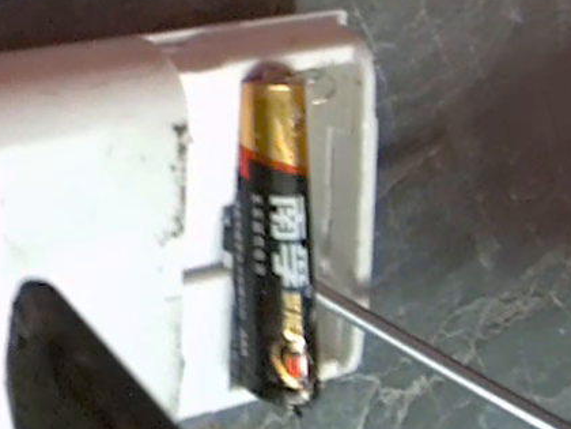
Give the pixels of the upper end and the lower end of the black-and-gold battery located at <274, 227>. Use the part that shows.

<272, 66> and <276, 403>

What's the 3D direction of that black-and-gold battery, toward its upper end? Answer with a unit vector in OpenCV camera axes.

x=0.08, y=-0.92, z=-0.37

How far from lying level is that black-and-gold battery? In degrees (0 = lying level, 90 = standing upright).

4 degrees

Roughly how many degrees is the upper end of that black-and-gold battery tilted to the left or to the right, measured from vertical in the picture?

1 degree to the left

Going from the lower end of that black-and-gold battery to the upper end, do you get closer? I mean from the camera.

yes

